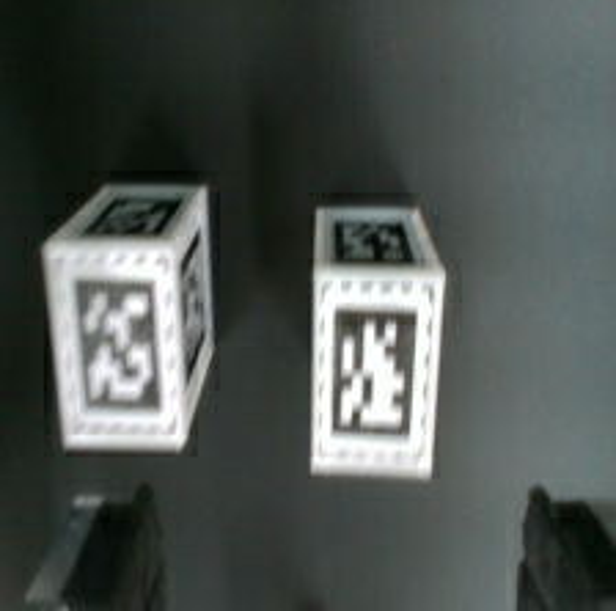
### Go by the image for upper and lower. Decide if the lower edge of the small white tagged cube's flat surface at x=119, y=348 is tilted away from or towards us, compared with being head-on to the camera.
away from us

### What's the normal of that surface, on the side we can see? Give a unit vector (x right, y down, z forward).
(-0.02, 0.35, -0.94)

